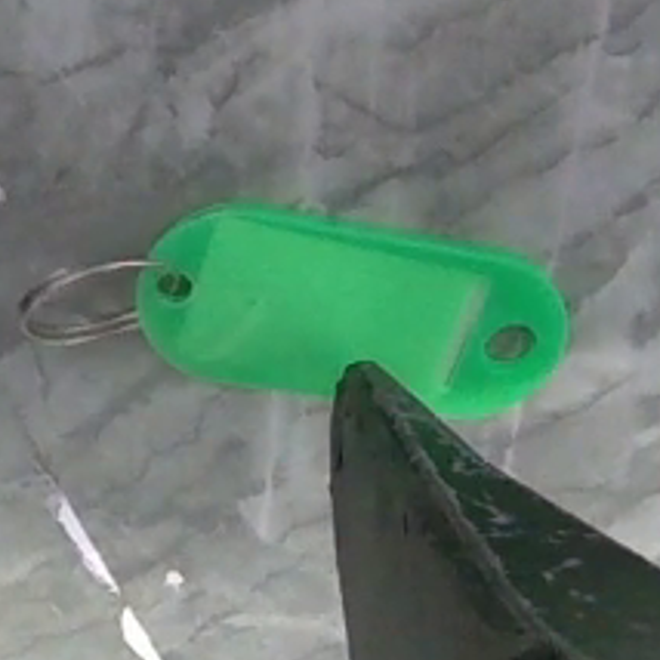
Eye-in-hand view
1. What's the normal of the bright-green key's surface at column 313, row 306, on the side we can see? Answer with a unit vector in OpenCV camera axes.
[0.09, 0.55, -0.83]
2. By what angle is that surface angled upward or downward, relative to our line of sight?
33° downward.
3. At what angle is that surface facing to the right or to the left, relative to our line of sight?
5° to the right.
